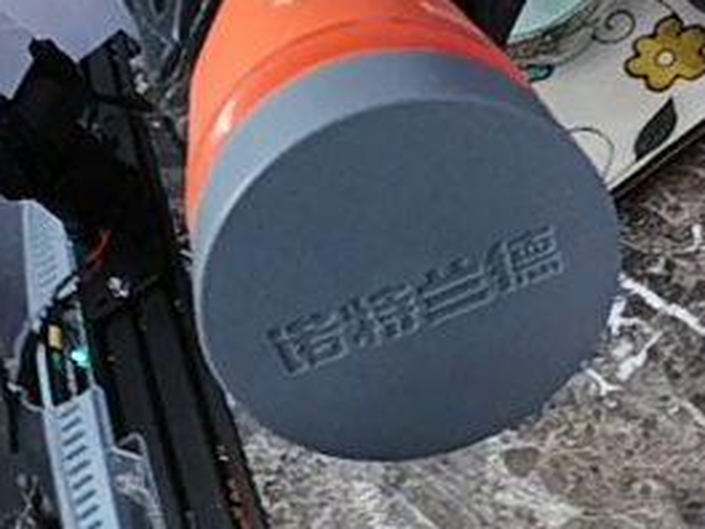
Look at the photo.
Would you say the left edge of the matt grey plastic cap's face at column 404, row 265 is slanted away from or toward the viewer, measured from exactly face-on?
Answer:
Toward
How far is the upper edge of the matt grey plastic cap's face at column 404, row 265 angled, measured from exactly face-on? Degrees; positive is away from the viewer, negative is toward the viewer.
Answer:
-29
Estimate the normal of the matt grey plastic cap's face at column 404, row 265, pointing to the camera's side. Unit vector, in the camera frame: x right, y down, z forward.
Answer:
x=0.17, y=0.47, z=-0.86
